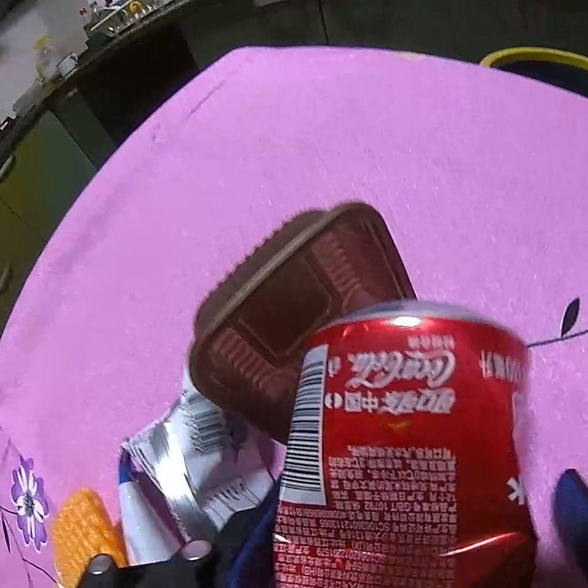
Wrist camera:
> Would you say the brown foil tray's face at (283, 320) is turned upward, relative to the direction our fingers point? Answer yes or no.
No
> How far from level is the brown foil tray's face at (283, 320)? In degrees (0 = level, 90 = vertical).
66 degrees
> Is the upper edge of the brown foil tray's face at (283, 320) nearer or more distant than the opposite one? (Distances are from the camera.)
Nearer
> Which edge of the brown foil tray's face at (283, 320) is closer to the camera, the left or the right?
Left
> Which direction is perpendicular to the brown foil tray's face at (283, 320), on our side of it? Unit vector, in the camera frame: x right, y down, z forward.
(0.38, 0.31, -0.87)
